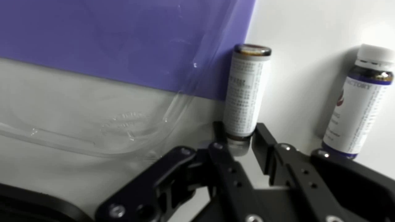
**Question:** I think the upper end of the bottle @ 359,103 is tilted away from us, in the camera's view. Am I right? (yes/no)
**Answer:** No

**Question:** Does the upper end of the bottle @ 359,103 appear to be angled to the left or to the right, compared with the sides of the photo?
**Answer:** Right

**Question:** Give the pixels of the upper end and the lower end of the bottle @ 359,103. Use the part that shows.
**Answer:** 383,46 and 337,154

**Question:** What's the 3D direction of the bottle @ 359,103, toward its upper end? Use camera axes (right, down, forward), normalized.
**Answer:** [0.15, -0.93, -0.34]

